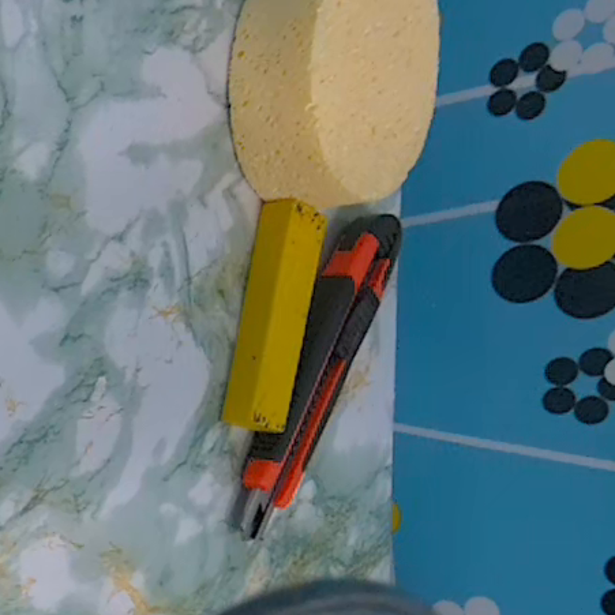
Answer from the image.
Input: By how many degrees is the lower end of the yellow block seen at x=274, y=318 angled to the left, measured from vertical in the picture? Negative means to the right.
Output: 13
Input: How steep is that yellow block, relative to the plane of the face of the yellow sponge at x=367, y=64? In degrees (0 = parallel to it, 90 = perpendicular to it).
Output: 1 deg
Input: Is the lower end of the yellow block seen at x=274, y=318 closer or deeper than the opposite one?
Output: Closer
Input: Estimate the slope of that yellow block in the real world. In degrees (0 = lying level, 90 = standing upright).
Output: 1 deg
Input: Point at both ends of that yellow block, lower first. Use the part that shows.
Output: x=248, y=429 and x=301, y=199
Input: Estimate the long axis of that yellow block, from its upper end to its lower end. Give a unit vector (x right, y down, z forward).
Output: [-0.15, 0.96, -0.22]
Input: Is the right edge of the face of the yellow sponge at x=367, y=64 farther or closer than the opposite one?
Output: Farther
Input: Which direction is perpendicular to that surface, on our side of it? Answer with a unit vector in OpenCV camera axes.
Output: [0.87, 0.01, -0.49]
